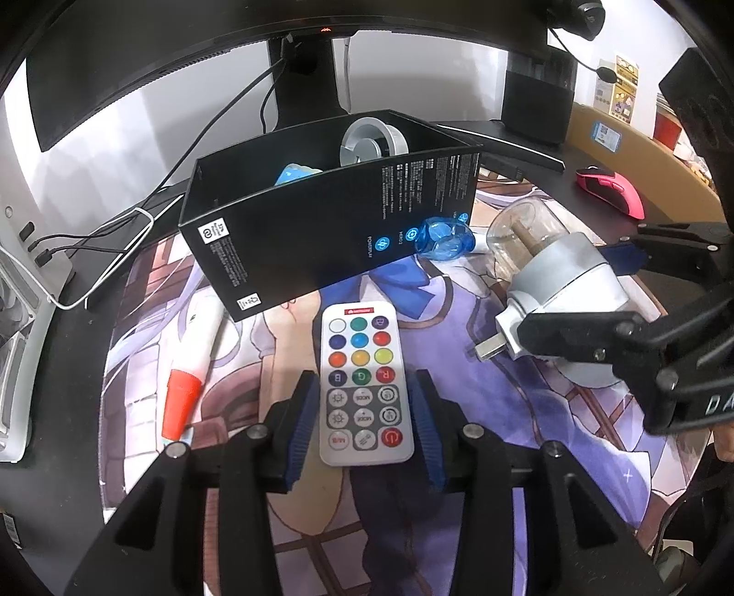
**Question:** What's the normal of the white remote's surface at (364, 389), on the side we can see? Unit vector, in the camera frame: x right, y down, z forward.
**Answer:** x=-0.03, y=-0.61, z=-0.79

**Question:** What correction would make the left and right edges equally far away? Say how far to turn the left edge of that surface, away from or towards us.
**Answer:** Turn it towards us by 2 degrees

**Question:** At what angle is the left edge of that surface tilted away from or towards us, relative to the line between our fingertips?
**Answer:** Away by 3 degrees

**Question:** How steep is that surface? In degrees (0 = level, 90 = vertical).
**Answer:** 3 degrees

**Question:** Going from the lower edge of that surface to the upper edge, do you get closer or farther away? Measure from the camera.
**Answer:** Farther away

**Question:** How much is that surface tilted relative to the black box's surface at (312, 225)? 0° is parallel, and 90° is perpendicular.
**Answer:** 87 degrees

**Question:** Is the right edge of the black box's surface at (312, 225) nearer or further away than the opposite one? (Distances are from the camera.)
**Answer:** Further away

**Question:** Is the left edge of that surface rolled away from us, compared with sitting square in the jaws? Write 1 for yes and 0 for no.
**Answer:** 0

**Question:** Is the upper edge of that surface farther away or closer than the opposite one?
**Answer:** Closer

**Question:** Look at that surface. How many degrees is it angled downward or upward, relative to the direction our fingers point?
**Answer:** Down by 34 degrees

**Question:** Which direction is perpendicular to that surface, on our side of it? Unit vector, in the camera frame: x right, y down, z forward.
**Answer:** x=0.43, y=0.68, z=-0.60

